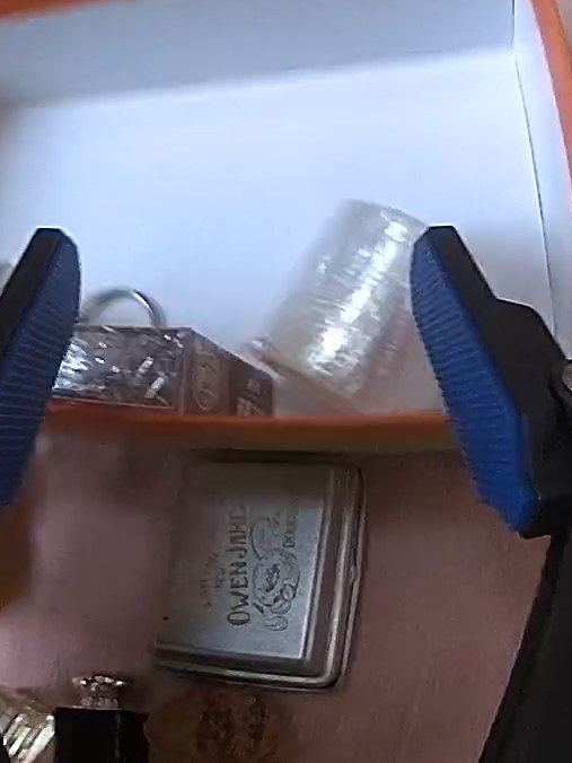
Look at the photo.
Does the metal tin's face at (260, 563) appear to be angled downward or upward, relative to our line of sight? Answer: upward
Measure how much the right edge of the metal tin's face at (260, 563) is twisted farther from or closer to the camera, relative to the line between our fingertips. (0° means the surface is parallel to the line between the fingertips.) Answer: 17 degrees closer to the camera
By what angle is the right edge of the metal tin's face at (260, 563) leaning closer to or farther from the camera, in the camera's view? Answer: 16 degrees closer to the camera
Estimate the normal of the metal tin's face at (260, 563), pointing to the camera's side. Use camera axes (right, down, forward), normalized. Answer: [-0.24, -0.43, -0.87]
